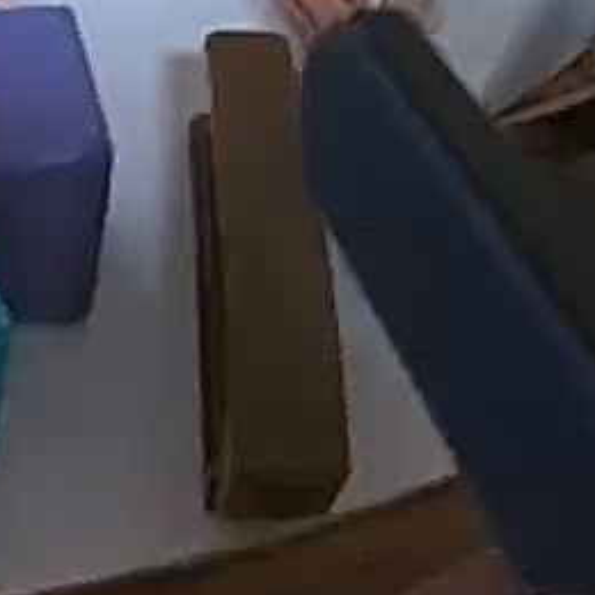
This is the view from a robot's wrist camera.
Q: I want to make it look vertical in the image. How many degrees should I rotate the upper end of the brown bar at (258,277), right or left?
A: Turn it right by 5°
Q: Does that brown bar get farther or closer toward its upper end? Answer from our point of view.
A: Farther
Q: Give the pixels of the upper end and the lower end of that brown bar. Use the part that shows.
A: (233,28) and (272,526)
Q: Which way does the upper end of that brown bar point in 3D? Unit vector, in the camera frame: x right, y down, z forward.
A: [-0.11, -0.80, 0.59]
